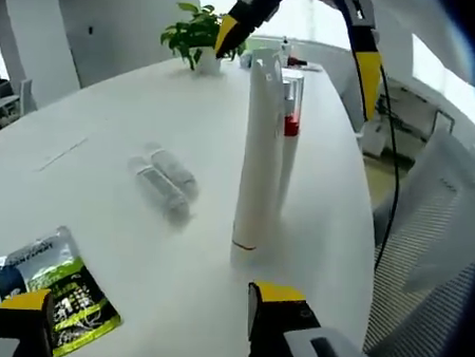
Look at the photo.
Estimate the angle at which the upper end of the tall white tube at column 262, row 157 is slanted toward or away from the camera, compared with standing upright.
Toward by 1 degree
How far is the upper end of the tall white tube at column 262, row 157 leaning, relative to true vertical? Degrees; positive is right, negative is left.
-1
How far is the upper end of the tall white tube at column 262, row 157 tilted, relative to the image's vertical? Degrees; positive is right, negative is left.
6
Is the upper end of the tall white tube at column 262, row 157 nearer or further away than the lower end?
Nearer
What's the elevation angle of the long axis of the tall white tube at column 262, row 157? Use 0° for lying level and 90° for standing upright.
89 degrees
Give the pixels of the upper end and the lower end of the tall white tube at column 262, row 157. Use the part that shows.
column 264, row 48 and column 241, row 265
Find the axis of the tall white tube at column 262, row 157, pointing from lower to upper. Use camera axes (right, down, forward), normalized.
(0.06, -0.79, -0.61)
